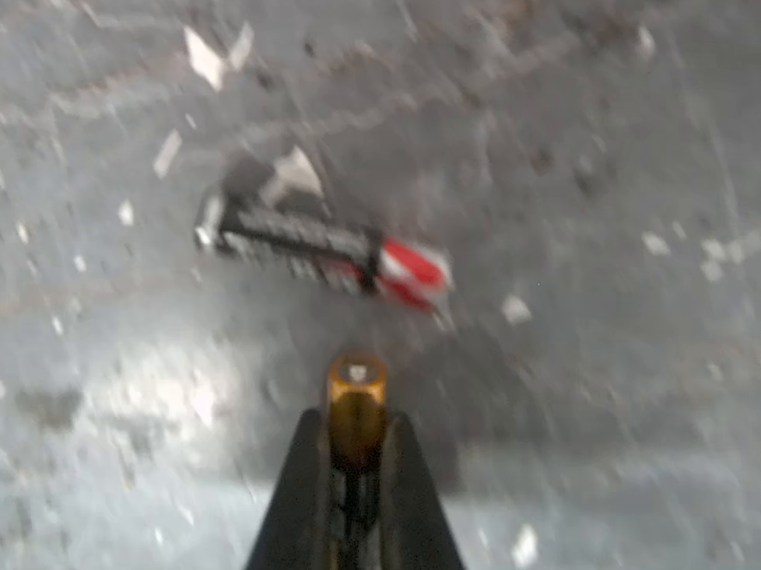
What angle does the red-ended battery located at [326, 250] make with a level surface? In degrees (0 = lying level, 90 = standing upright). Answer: 15°
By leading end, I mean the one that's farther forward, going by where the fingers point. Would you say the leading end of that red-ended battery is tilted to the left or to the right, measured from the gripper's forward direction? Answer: To the left
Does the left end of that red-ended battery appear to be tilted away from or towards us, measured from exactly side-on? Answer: Away from us
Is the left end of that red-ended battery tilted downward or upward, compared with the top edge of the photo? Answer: Upward
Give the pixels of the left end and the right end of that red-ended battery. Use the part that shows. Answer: [199, 213] and [451, 286]
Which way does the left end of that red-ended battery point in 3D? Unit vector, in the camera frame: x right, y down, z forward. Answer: (-0.95, -0.26, 0.17)
